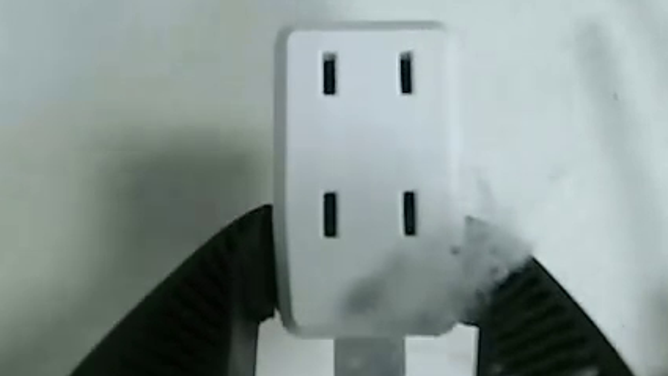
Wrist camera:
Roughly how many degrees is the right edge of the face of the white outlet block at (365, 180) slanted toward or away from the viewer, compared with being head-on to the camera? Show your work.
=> Normal (right, down, forward): x=-0.06, y=0.01, z=-1.00
Result: toward the viewer by 1 degree
